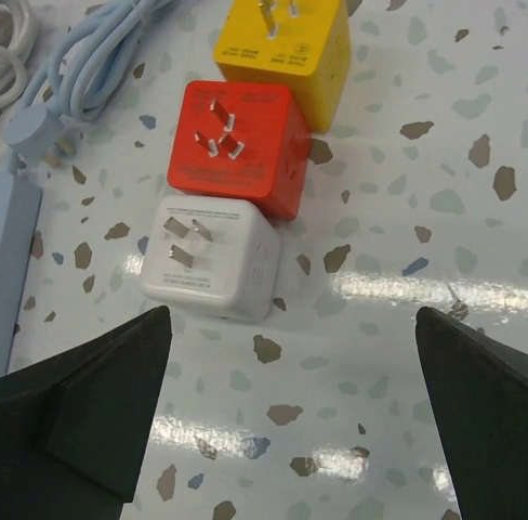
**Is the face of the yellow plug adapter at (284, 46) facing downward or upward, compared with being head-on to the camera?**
up

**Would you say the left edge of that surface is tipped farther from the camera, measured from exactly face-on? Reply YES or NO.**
YES

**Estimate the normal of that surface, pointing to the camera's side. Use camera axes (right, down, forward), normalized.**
x=-0.27, y=-0.22, z=-0.94

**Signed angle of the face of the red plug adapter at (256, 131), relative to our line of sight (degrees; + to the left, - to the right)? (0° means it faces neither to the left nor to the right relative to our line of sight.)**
20

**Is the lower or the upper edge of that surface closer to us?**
lower

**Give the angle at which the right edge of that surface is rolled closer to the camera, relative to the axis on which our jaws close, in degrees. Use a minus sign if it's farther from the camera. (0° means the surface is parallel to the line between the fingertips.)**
13

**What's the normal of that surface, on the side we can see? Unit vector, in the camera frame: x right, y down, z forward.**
x=-0.30, y=-0.09, z=-0.95

